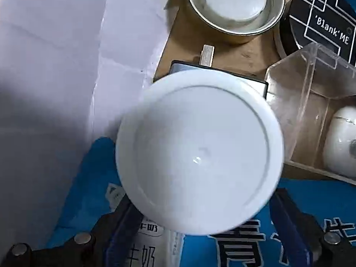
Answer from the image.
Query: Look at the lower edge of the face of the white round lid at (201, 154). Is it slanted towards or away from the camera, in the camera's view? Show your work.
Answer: Normal (right, down, forward): x=0.03, y=0.08, z=-1.00
Result: Away
